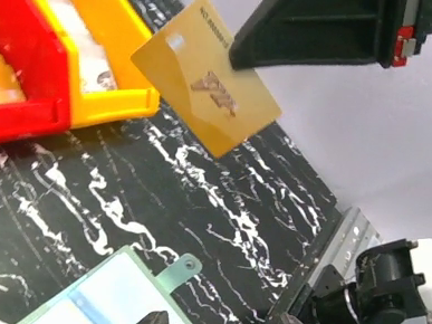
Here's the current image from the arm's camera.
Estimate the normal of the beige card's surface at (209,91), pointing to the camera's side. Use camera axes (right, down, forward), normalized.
(-0.07, 0.43, -0.90)
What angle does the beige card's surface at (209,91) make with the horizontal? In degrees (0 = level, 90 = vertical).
77°
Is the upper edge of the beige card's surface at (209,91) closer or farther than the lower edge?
closer
